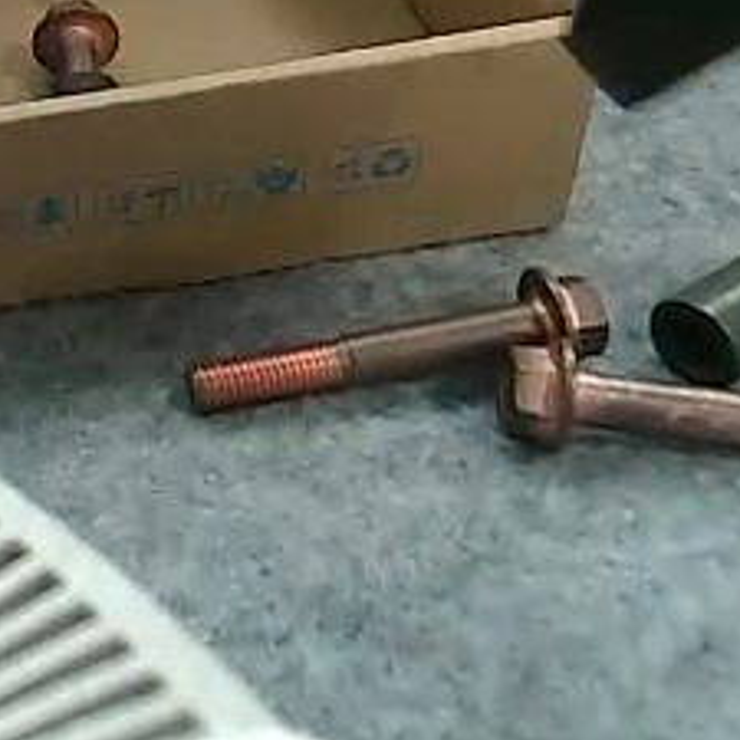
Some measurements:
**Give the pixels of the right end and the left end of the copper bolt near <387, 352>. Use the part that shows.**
<603, 304> and <189, 396>

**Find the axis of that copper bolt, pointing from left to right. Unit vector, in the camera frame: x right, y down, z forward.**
(0.94, -0.25, 0.24)

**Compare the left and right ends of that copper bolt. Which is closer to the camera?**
The left end

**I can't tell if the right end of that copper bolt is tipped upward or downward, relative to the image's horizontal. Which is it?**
Upward

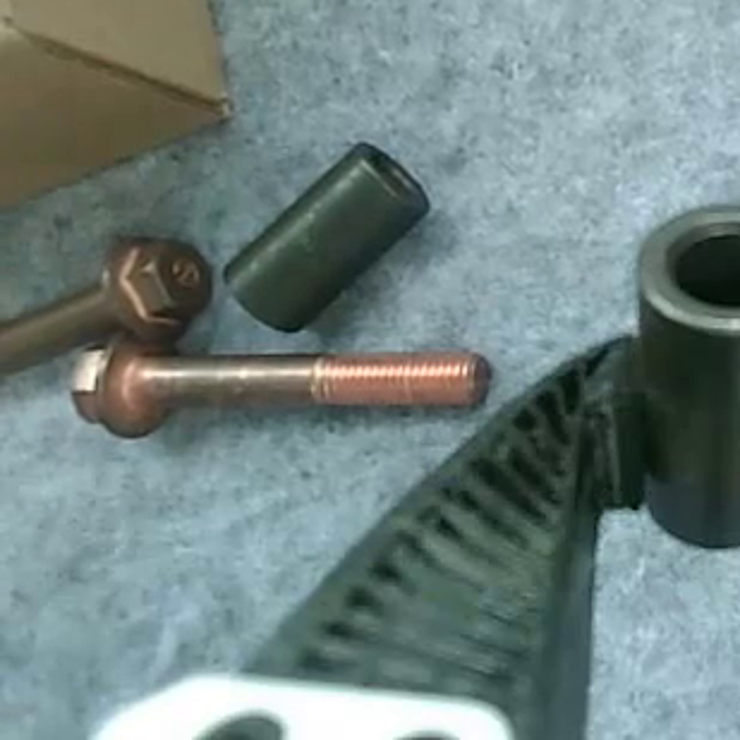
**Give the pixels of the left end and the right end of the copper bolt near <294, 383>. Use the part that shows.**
<72, 384> and <489, 380>

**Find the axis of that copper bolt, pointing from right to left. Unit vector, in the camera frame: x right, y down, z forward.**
(-0.89, -0.02, 0.45)

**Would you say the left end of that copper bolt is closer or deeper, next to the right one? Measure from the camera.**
Deeper

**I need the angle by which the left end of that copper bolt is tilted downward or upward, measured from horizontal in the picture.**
Downward by 1 deg

